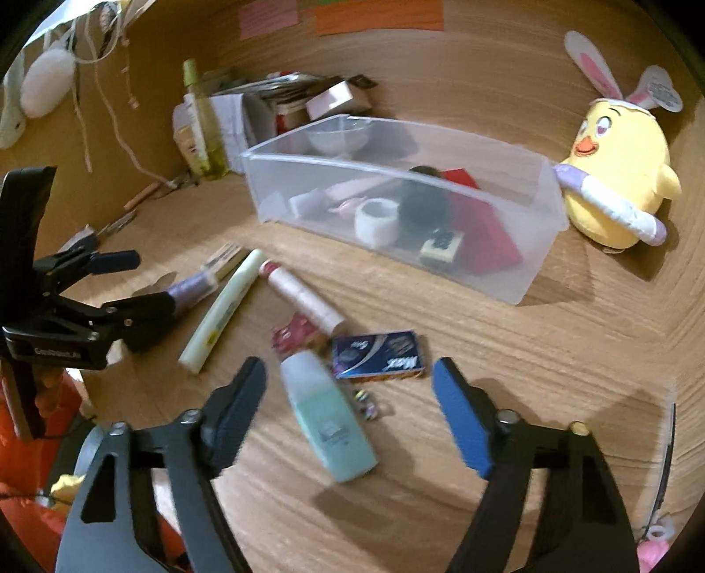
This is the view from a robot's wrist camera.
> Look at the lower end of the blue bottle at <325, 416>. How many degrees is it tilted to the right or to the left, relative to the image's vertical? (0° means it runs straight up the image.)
Right by 27 degrees.
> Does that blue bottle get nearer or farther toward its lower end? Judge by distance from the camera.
Nearer.
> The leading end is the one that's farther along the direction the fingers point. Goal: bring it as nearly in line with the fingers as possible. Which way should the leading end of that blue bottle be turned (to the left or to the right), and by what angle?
Turn it right by 31 degrees.
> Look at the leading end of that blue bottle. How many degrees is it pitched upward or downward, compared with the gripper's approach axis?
Up by 31 degrees.
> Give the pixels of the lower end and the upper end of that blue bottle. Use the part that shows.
<357, 477> and <295, 354>
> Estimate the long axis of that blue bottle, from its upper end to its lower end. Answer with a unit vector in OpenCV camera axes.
(0.46, 0.63, -0.62)
